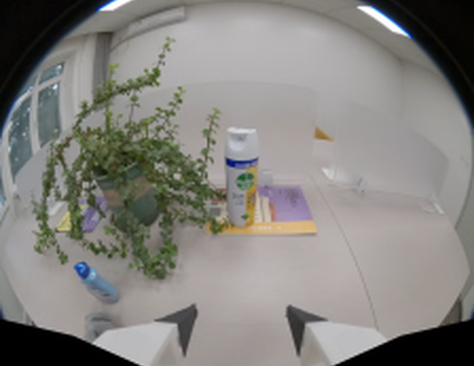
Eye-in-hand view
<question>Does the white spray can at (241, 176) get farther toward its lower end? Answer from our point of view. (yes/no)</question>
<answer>Yes</answer>
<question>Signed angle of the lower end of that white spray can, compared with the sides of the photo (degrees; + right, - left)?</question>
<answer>0</answer>
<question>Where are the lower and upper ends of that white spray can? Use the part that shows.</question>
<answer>(241, 225) and (241, 127)</answer>
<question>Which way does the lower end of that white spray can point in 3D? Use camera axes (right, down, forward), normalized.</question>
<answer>[0.01, 0.89, 0.46]</answer>
